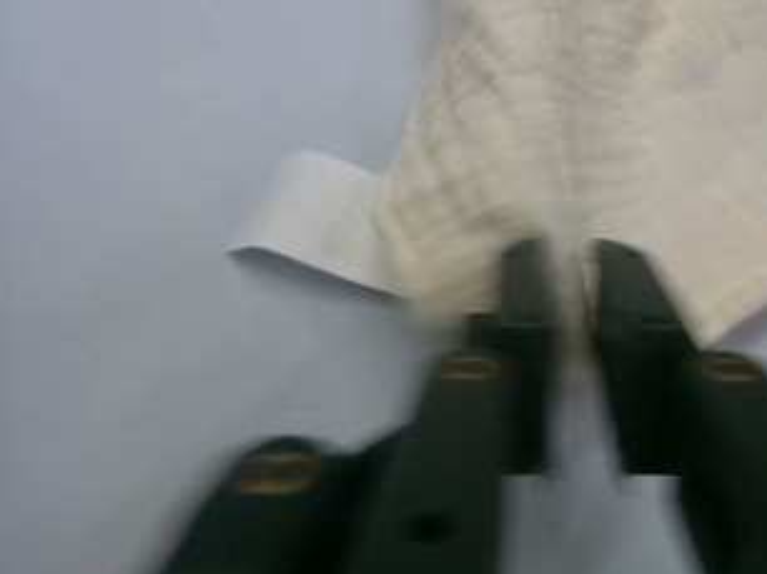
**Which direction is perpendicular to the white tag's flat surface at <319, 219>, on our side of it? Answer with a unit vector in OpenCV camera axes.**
x=-0.08, y=-0.44, z=-0.89

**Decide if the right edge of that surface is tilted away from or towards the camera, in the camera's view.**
towards the camera

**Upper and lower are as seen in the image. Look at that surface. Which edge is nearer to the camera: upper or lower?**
the lower edge

